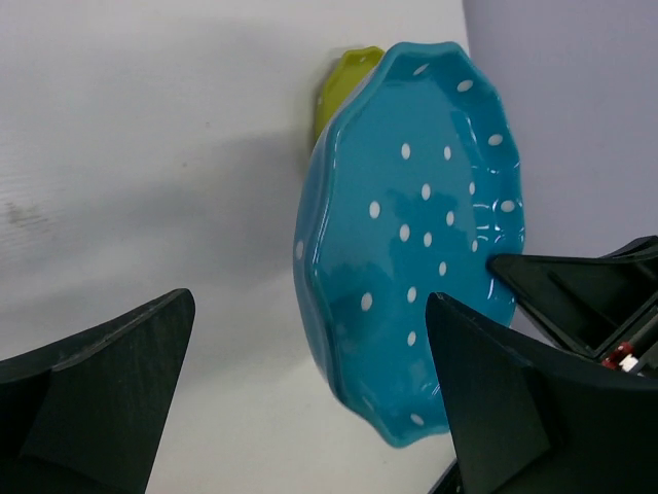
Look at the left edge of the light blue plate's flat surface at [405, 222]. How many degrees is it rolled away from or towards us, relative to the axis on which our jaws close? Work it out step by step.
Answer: Normal (right, down, forward): (0.73, 0.06, -0.68)
Line between the fingertips: (1.00, 0.00, 0.01)
Result: 46 degrees towards us
